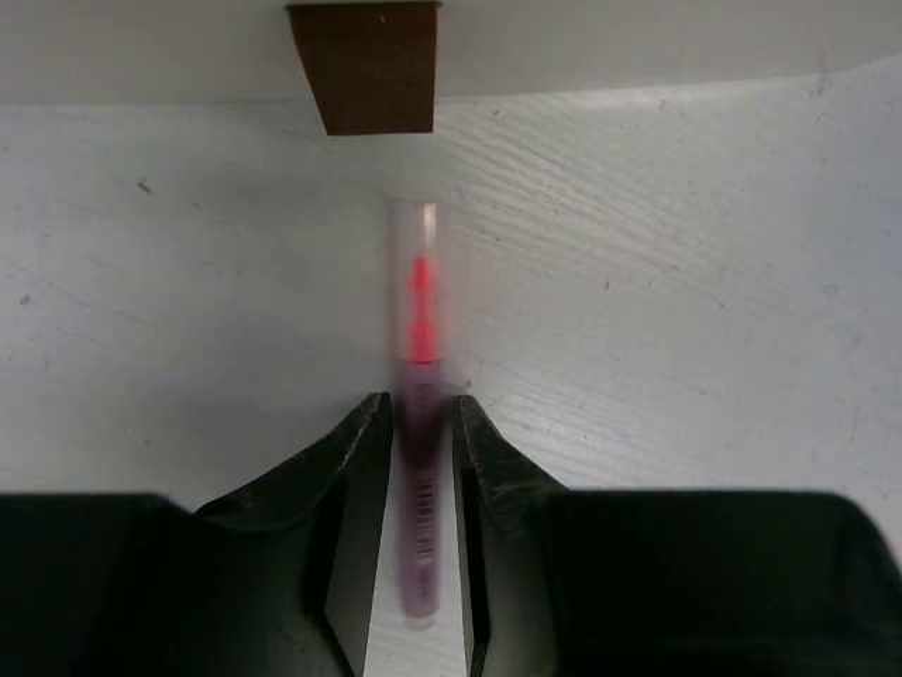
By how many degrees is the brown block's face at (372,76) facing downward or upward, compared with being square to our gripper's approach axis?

33 degrees downward

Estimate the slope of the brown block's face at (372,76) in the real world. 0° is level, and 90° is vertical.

70 degrees

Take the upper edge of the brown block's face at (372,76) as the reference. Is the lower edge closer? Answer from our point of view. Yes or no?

No

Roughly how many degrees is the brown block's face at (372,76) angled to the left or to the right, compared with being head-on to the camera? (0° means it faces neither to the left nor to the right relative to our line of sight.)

0 degrees

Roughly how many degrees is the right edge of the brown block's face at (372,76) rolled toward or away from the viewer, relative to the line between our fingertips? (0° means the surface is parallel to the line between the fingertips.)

2 degrees away from the viewer

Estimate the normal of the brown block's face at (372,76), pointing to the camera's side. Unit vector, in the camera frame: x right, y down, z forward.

[0.04, 0.99, -0.12]

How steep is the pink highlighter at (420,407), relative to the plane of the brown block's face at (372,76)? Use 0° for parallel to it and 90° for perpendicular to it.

72 degrees

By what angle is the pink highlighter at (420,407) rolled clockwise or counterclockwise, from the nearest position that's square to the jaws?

0 degrees

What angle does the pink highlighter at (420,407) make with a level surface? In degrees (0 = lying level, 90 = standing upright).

1 degree

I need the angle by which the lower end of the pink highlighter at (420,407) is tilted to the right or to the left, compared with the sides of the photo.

1 degree to the right

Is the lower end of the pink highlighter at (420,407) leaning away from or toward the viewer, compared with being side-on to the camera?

Away from the viewer

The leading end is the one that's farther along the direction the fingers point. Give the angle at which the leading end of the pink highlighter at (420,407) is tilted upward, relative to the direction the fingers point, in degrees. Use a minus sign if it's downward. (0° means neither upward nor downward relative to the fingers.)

51

